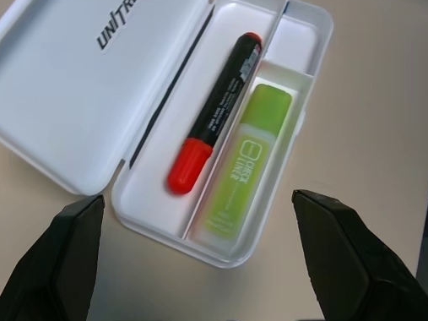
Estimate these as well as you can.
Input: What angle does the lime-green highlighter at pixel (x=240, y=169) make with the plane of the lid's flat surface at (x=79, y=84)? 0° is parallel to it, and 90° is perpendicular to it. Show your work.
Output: Ends: upper (x=274, y=87); lower (x=208, y=247)
Axis, lower to upper (right, down, forward): [0.36, -0.83, 0.42]
Other normal: [0.88, 0.14, -0.45]
Result: 1°
